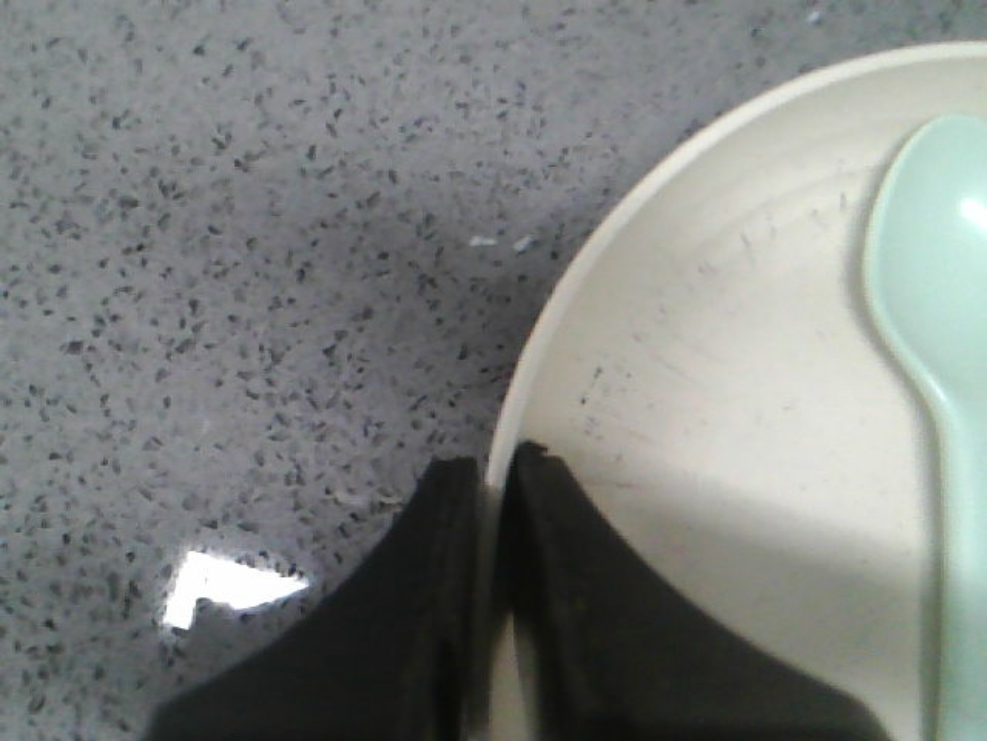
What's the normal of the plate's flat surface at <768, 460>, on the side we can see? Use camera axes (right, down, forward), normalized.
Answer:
x=0.07, y=-0.06, z=-1.00
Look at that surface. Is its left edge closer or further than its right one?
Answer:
Closer.
